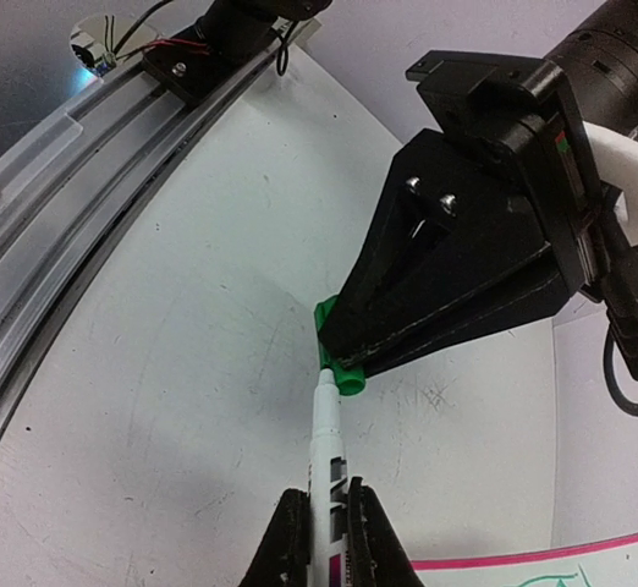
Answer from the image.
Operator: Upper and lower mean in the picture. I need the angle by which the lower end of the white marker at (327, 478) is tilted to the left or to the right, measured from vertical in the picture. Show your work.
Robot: Ends: lower (328, 586); upper (326, 369)
Result: 0°.
